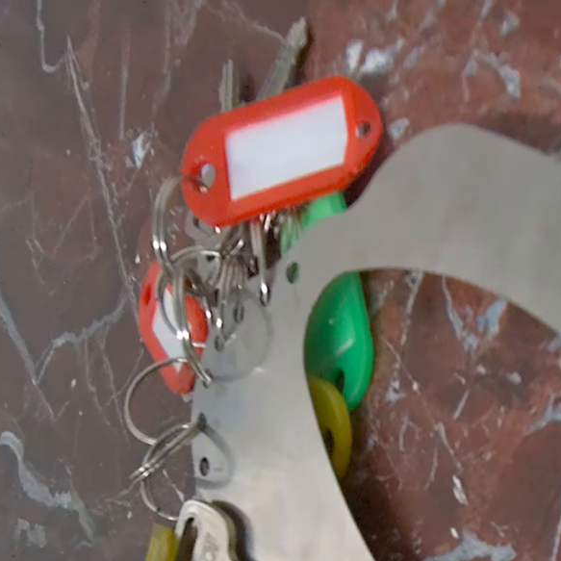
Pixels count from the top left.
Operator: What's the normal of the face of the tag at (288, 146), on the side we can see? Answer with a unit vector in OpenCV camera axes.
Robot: (-0.61, -0.34, -0.71)
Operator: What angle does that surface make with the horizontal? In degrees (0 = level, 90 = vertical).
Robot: 19 degrees
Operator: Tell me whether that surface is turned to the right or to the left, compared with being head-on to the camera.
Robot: Left
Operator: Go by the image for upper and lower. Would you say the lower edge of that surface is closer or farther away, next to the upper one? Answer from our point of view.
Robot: Closer
